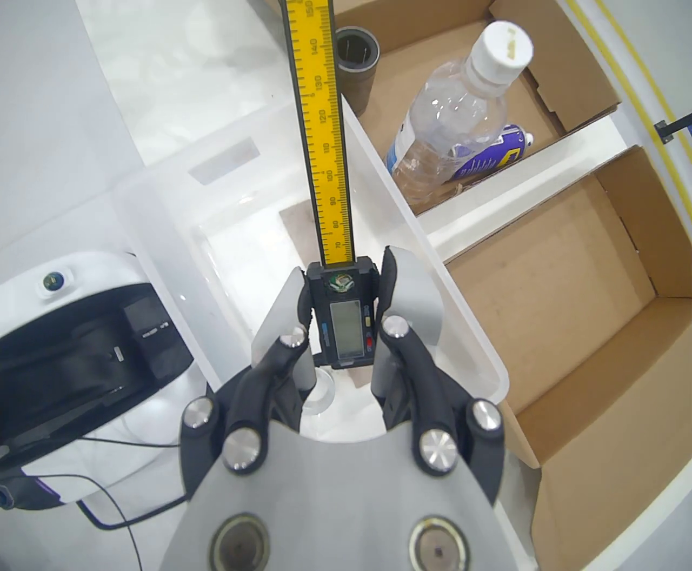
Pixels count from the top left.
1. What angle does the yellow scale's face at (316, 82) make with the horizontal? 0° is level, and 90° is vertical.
35 degrees
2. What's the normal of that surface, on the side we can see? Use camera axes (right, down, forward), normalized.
(0.08, 0.55, -0.83)
